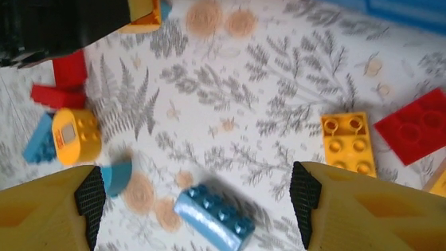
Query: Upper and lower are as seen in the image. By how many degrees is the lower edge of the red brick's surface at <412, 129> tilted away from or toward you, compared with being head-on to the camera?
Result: Toward me by 4 degrees.
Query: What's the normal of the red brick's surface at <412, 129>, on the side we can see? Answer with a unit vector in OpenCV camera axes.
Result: (-0.45, -0.07, -0.89)
